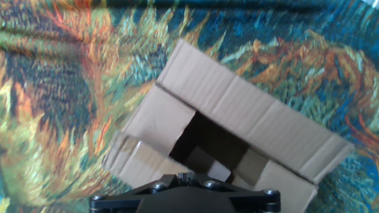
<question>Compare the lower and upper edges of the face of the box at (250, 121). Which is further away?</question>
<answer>lower</answer>
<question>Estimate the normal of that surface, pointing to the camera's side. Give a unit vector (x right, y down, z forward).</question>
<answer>(-0.24, 0.26, -0.93)</answer>
